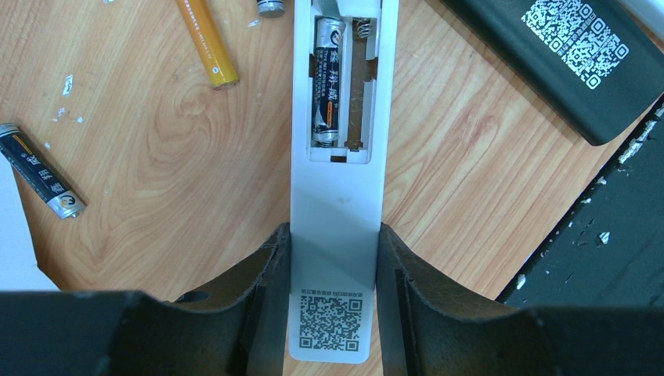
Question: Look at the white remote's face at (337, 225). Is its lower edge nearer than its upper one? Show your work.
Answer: Normal (right, down, forward): (0.00, 0.16, -0.99)
Result: no

